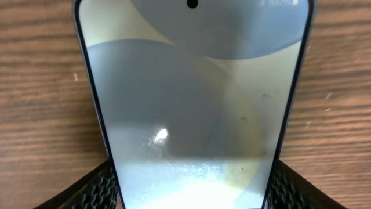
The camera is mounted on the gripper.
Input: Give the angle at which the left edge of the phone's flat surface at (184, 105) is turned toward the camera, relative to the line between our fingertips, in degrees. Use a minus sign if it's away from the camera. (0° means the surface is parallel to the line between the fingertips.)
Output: -2
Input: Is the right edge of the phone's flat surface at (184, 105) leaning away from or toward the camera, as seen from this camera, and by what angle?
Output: toward by 3°
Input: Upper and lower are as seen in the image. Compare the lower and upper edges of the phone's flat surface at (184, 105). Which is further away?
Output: lower
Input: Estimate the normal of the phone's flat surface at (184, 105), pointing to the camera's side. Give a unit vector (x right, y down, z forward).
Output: [-0.04, 0.41, -0.91]
